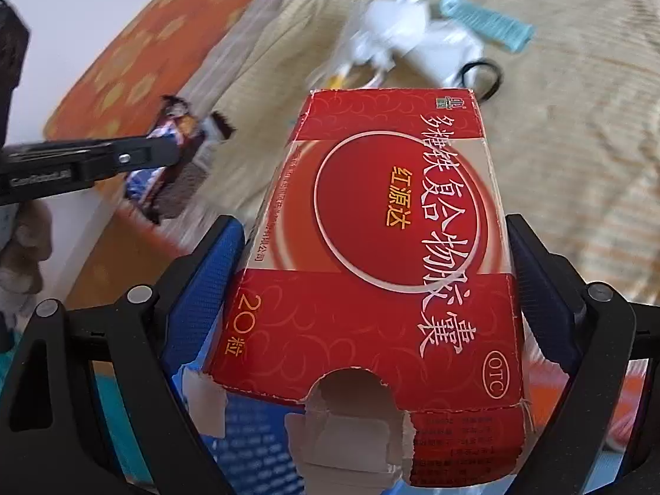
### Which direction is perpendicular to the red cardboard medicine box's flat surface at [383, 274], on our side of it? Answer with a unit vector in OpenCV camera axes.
[-0.14, -0.50, -0.85]

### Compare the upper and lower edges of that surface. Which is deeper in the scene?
upper

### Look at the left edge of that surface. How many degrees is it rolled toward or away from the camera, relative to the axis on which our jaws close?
away by 4 deg

